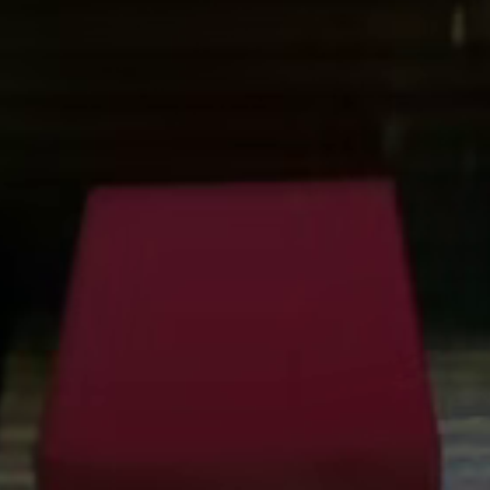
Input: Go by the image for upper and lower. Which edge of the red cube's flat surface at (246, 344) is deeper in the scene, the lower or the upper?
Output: The upper edge
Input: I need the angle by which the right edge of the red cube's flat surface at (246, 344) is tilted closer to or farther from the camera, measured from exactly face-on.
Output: Closer to the camera by 2 deg
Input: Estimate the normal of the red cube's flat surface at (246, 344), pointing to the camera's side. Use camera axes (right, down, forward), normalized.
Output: x=-0.02, y=-0.71, z=-0.71
